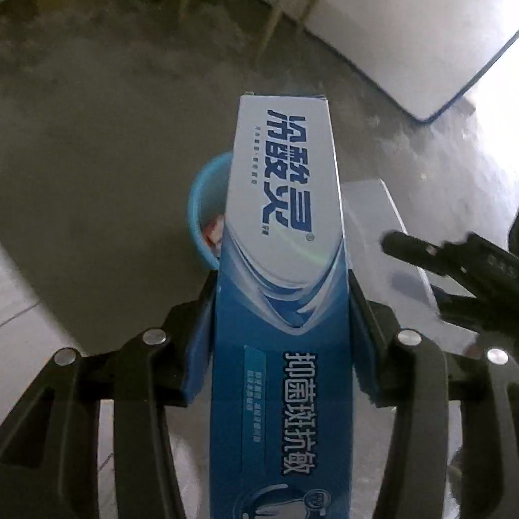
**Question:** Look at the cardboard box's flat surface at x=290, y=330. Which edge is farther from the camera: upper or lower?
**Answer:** upper

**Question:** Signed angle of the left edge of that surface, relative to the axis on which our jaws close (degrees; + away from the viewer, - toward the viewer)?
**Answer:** -3

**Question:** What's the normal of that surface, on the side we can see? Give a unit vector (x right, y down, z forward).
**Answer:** [0.01, -0.39, -0.92]

